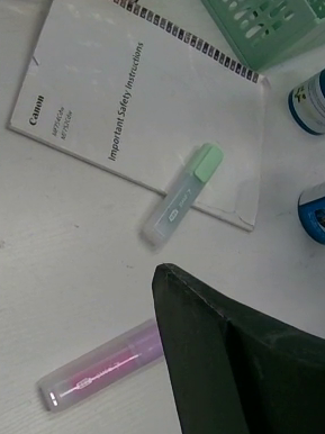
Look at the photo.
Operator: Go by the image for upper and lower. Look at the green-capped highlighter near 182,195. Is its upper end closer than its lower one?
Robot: No.
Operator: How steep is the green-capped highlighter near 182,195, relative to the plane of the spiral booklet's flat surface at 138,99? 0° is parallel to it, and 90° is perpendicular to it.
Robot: 3 degrees.
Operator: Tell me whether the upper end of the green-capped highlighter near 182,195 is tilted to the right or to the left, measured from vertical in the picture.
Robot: To the right.
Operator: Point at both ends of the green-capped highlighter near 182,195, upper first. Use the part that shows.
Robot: 216,145 and 149,242
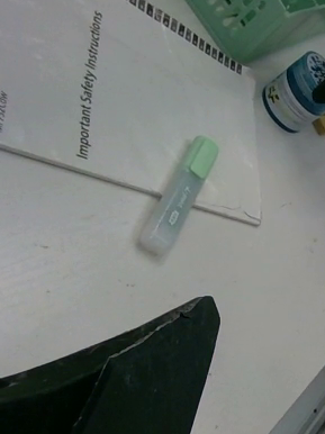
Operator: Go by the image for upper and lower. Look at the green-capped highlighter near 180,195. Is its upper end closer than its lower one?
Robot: No.
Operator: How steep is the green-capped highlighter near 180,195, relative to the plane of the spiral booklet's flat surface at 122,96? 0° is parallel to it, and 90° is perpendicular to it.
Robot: 3 degrees.
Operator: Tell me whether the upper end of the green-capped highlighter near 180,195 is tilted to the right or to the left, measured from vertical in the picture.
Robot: To the right.
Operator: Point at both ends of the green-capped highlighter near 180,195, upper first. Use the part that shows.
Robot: 208,138 and 151,252
